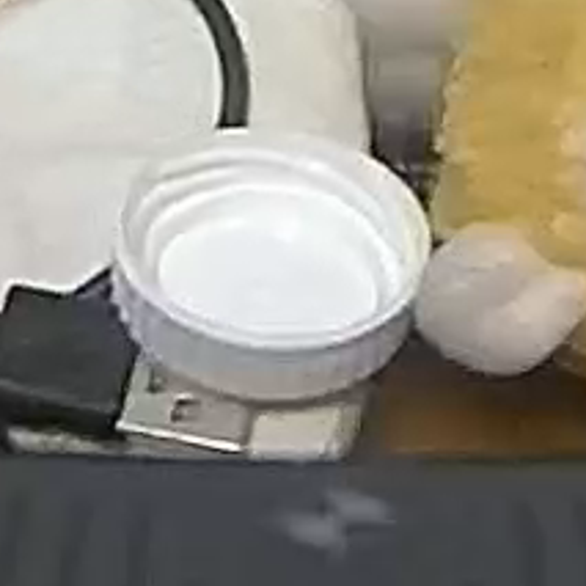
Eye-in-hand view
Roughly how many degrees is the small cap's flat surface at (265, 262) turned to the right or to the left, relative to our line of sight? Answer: left by 3 degrees
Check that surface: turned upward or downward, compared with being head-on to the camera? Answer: up
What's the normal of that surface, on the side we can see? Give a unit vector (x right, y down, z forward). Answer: [-0.04, -0.58, -0.81]
